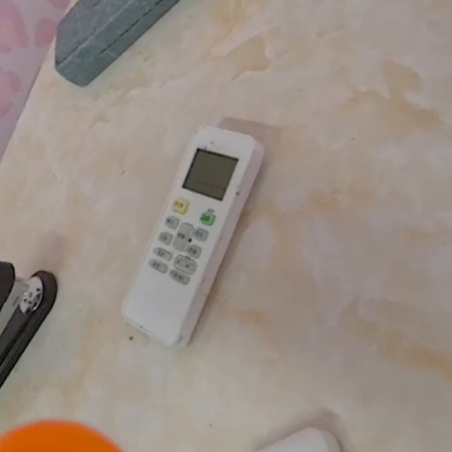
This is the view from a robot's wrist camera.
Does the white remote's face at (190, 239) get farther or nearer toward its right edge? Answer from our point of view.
Nearer

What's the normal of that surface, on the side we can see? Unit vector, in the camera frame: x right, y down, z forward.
[-0.57, -0.31, -0.76]

